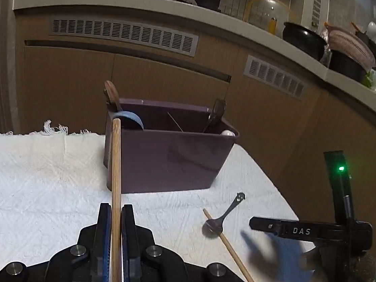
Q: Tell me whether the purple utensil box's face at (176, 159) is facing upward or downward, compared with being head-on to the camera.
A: Downward.
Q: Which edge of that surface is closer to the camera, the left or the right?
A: The left edge.
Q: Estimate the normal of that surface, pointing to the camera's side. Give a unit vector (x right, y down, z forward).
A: (0.41, 0.57, -0.71)
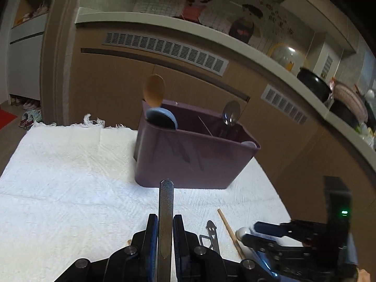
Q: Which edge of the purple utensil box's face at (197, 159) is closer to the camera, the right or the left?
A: The left edge.
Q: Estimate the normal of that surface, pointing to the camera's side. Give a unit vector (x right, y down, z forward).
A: (0.27, 0.62, -0.74)
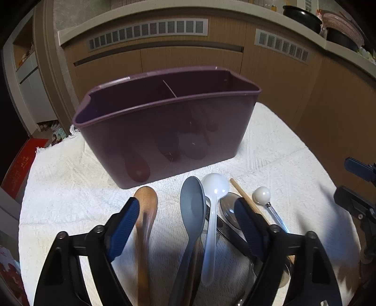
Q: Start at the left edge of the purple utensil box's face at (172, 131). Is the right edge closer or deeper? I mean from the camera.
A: Deeper.
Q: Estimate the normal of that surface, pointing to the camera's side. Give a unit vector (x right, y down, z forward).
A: (0.33, 0.72, -0.61)
